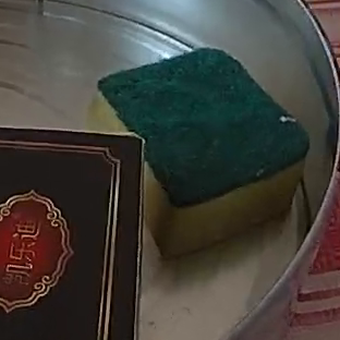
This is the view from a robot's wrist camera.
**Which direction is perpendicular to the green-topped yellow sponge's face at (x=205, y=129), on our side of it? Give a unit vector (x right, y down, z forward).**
[0.05, -0.61, -0.79]

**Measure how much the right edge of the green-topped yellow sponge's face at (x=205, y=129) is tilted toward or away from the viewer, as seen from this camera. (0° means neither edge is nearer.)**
6 deg away from the viewer.

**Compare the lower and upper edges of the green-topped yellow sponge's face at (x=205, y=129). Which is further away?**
The upper edge.

